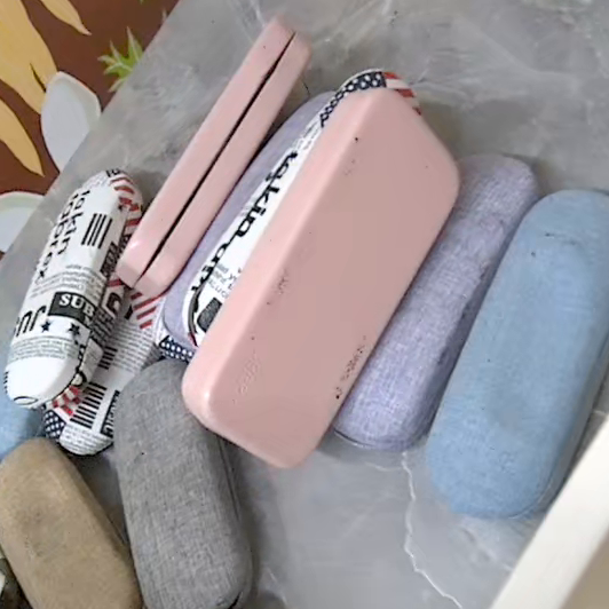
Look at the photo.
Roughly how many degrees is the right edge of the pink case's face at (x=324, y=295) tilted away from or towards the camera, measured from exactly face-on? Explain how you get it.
Normal (right, down, forward): x=0.51, y=0.14, z=-0.85
Result: Away by 33 deg.
